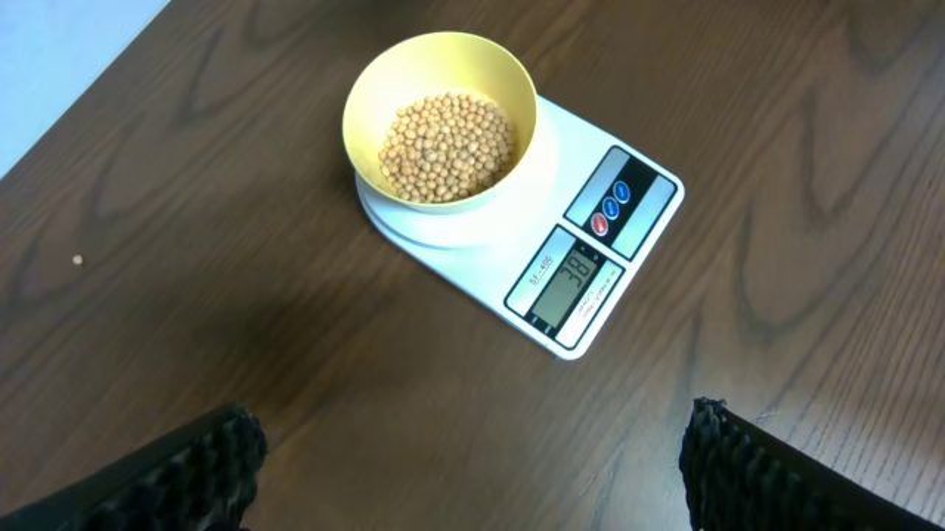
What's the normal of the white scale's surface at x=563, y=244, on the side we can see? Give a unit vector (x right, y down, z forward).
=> x=-0.01, y=-0.25, z=-0.97
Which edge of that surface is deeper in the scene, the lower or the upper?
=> the upper edge
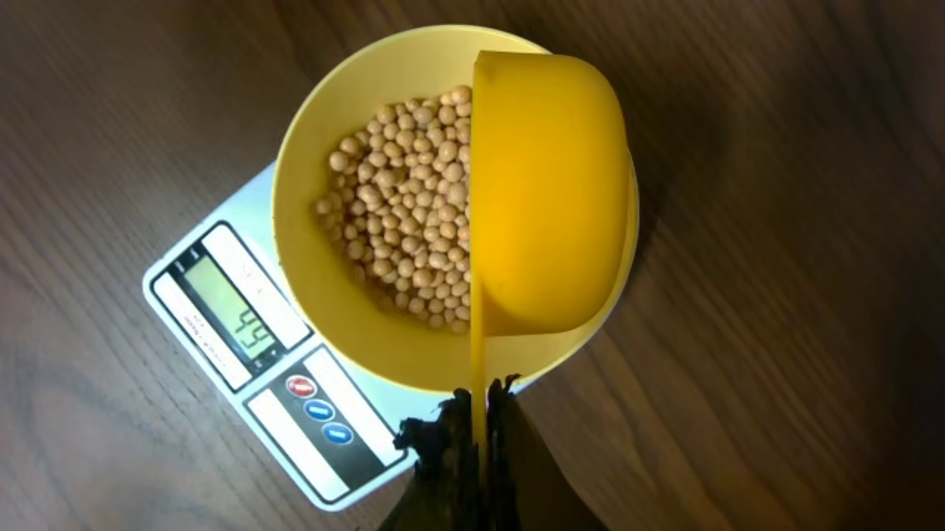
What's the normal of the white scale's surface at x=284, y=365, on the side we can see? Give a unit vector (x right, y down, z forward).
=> x=-0.11, y=0.18, z=-0.98
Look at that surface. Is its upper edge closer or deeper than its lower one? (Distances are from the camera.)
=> closer
